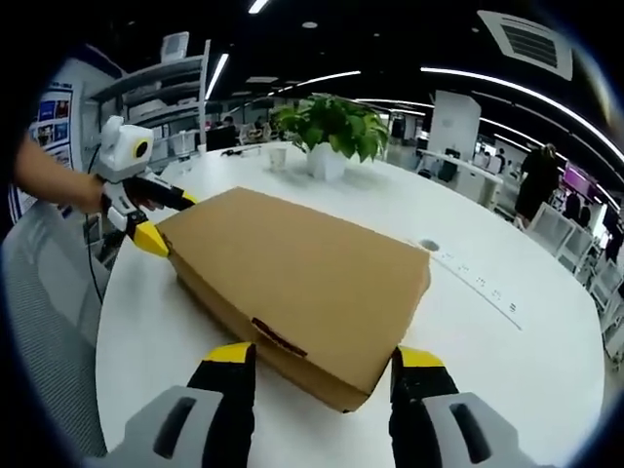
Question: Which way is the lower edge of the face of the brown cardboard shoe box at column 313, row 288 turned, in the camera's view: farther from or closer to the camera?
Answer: closer

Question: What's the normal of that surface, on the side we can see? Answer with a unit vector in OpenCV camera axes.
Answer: [0.00, -0.85, -0.53]

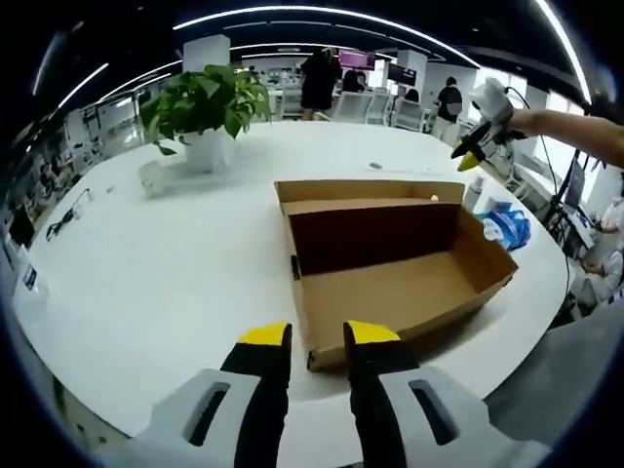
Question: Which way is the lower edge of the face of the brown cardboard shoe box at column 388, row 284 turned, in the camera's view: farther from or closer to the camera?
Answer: closer

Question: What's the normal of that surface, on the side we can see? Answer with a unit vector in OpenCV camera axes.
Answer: [0.05, -0.70, -0.72]

